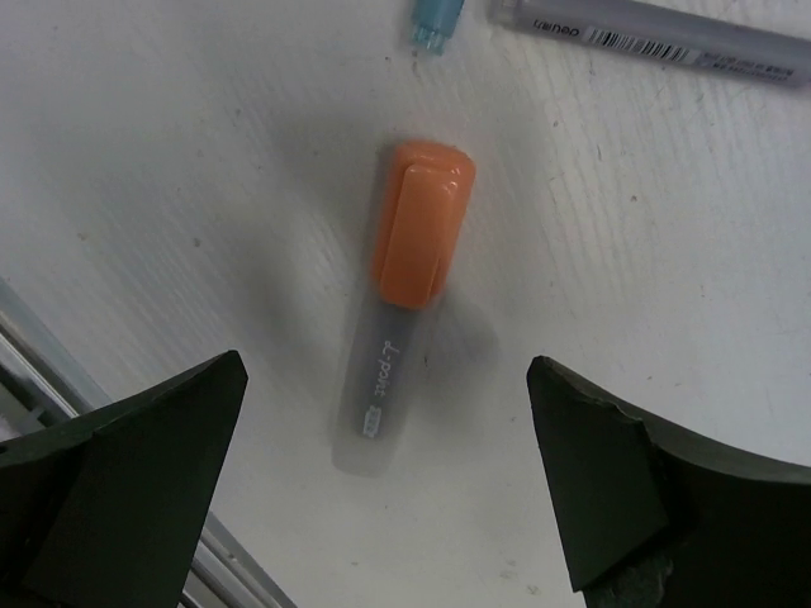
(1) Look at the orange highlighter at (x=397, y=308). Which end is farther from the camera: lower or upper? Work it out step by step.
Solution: Ends: upper (x=443, y=145); lower (x=351, y=472)
Axis, lower to upper (right, down, forward): [0.23, -0.80, -0.56]
Result: Lower.
